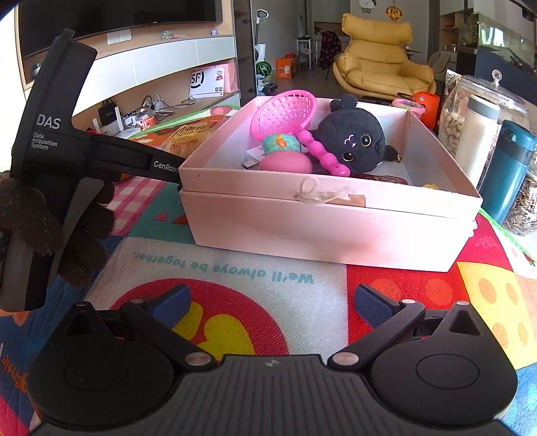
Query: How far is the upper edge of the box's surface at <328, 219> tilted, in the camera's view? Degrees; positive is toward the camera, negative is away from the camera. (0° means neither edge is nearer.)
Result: 37
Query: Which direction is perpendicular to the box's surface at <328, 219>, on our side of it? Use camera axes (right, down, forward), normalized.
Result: x=-0.22, y=0.60, z=-0.77
